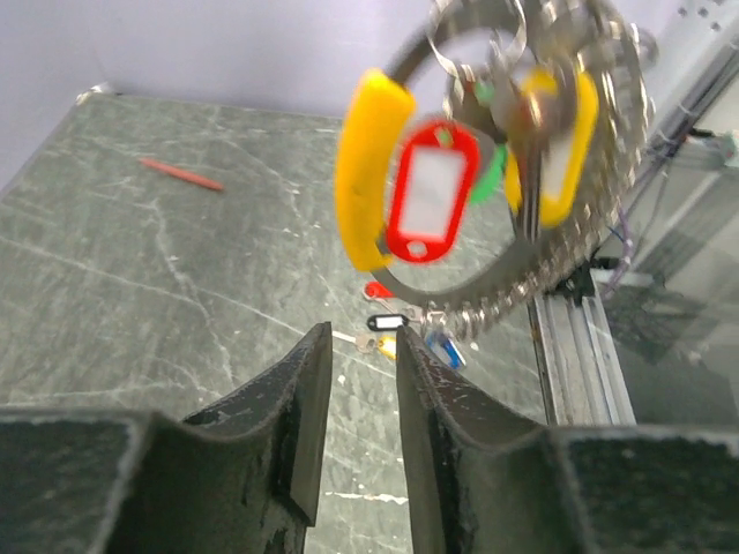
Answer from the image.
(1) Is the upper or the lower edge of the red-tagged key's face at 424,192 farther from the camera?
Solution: Lower
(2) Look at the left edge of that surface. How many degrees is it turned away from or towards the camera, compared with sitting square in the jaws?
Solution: Away by 8 deg
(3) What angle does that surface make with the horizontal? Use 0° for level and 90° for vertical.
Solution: 85 deg
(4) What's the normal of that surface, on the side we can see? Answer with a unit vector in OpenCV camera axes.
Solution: [-0.15, 0.72, -0.68]
